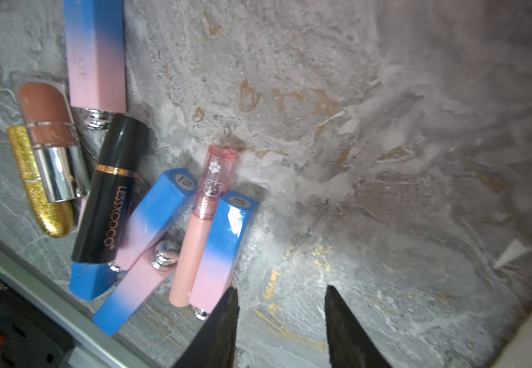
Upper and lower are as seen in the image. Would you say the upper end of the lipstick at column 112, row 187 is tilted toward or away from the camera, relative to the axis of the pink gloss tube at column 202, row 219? Away.
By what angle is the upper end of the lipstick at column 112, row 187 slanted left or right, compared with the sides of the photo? 15° right.
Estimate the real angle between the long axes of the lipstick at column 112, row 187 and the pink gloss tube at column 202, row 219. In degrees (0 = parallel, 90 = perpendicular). 12°.
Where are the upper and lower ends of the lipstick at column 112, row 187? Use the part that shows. column 130, row 117 and column 92, row 263
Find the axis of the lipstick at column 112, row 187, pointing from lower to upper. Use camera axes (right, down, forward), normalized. x=0.26, y=-0.96, z=-0.01
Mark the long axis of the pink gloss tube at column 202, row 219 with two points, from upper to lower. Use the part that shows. column 226, row 147 and column 173, row 306
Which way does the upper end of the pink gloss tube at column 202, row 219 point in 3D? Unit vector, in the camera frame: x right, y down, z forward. x=0.36, y=-0.91, z=-0.20
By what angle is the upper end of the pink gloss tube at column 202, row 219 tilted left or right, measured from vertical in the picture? 18° right.
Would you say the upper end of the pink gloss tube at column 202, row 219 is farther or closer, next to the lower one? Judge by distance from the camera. Closer.
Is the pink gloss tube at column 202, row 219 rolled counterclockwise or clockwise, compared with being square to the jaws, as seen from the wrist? Clockwise.
